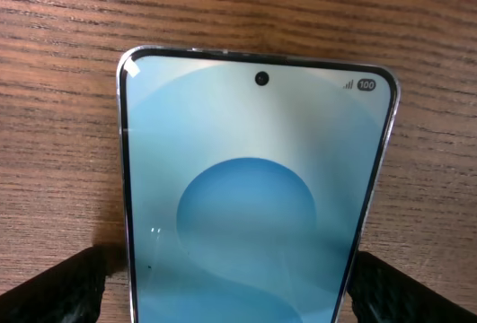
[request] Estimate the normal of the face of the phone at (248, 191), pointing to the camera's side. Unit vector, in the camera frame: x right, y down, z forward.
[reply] x=0.09, y=0.33, z=-0.94
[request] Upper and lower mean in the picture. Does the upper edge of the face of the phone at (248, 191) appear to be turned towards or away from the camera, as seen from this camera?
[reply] towards the camera
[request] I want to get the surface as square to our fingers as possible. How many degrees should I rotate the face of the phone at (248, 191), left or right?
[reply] turn it 4° left
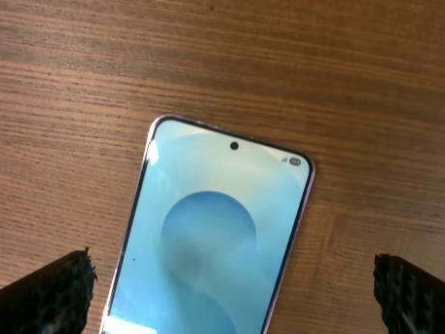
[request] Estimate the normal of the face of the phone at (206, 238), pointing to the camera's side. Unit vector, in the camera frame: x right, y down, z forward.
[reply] x=-0.04, y=0.09, z=-0.99
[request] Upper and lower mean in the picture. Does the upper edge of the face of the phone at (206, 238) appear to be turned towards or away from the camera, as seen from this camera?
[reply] towards the camera
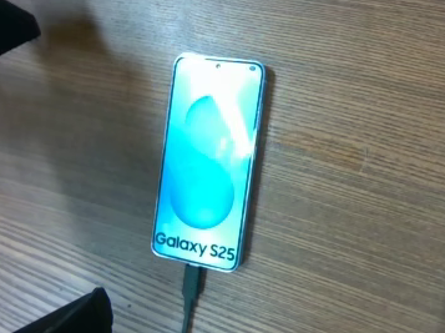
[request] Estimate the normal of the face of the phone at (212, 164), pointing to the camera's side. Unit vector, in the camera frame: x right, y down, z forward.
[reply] x=-0.44, y=0.01, z=-0.90
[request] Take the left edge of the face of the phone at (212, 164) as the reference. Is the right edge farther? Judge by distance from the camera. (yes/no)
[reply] no
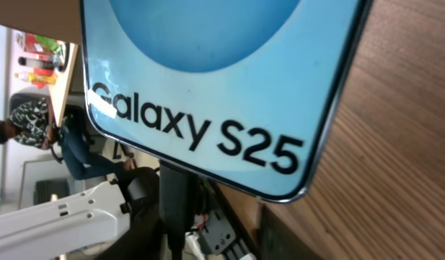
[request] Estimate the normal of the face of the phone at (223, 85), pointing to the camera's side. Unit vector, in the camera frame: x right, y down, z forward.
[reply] x=-0.41, y=0.23, z=-0.88
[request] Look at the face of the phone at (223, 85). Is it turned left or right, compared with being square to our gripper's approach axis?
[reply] left
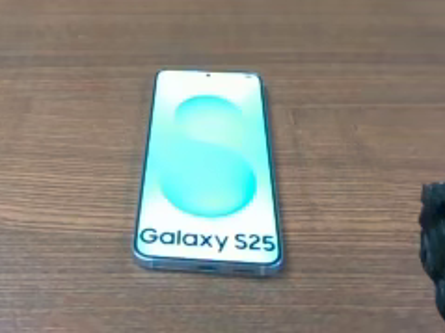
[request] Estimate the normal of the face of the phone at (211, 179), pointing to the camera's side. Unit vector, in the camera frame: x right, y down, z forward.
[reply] x=0.06, y=-0.71, z=-0.70
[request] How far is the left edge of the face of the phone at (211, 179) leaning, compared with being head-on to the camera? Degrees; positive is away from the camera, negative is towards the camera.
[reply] -4
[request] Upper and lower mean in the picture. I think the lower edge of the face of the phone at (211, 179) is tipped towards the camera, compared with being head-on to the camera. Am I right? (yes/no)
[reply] yes
